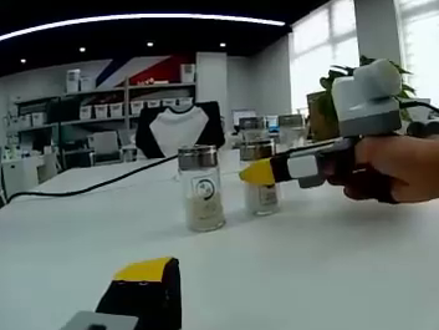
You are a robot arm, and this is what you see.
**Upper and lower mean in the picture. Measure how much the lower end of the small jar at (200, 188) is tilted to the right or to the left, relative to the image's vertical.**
8° right.

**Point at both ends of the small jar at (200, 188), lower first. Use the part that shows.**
(207, 231) and (196, 145)

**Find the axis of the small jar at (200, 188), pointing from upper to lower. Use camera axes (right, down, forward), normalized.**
x=0.10, y=0.99, z=0.05

